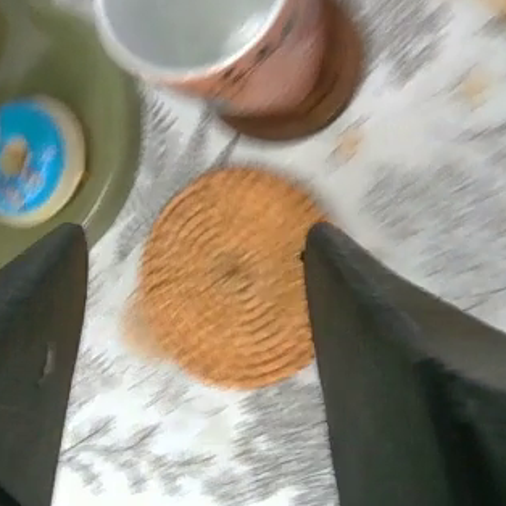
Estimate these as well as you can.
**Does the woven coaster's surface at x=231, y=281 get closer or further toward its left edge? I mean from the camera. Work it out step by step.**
Normal (right, down, forward): (-0.33, -0.05, -0.94)
Result: further

